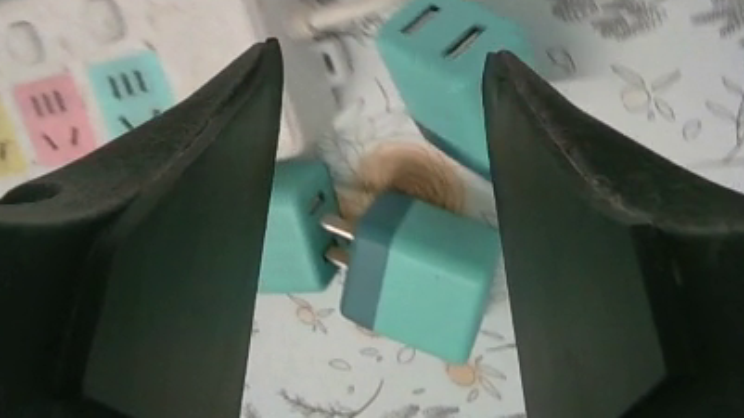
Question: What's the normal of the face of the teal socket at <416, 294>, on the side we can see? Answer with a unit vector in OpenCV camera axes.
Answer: (-0.41, 0.49, -0.77)

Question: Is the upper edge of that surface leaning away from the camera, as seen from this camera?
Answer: Nope

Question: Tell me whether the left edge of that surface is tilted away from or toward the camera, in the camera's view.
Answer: Away

